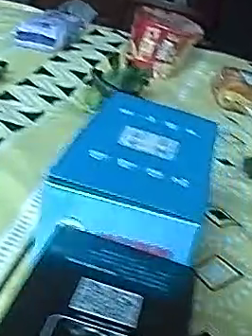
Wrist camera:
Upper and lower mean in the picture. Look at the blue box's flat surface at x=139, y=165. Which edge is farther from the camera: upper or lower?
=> Upper.
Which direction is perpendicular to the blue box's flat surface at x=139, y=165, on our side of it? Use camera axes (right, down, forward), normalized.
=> x=0.25, y=-0.88, z=-0.39
